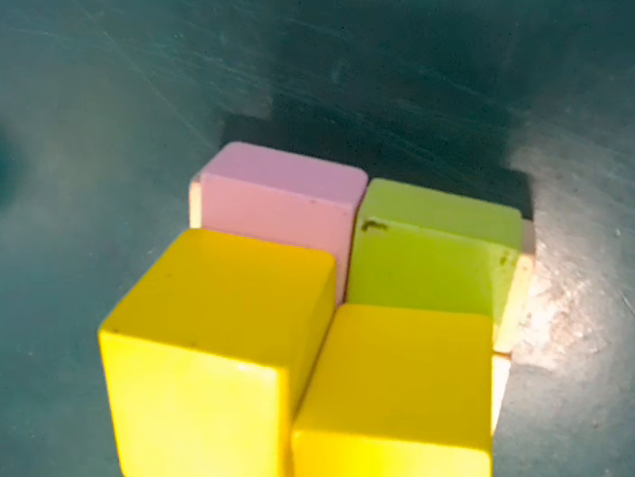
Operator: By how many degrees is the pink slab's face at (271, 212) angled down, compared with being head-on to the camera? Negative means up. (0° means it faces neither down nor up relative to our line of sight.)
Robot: 24
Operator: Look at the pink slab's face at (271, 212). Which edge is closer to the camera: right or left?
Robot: Right.
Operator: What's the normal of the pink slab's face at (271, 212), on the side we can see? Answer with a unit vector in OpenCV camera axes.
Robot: (-0.27, 0.42, -0.87)
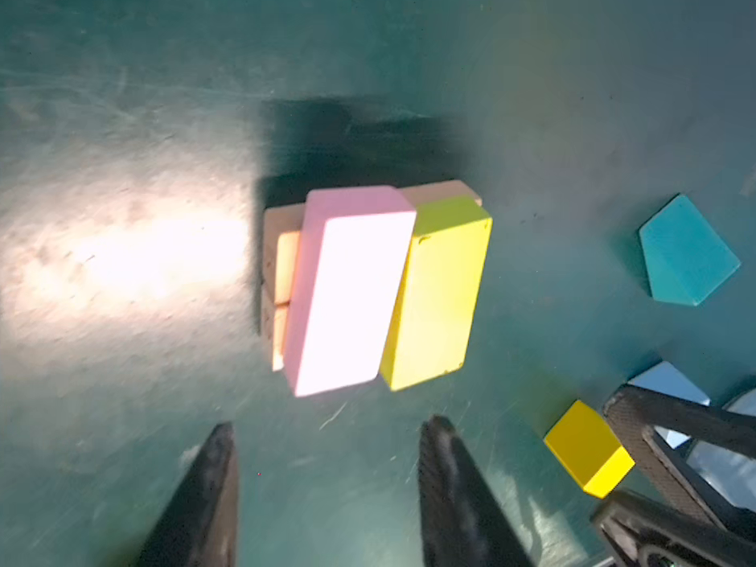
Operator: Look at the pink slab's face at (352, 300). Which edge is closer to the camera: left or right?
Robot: Left.
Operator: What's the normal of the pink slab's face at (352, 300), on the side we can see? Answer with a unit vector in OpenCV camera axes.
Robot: (0.44, 0.58, -0.69)
